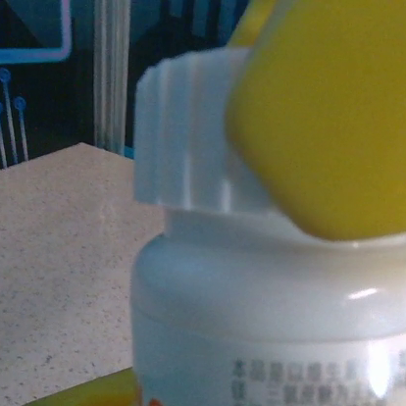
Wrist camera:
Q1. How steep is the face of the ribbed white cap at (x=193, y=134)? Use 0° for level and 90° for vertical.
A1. 80 degrees

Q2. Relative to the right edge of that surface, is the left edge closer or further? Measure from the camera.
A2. further

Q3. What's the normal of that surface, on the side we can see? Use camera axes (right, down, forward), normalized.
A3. (-0.65, 0.10, -0.75)

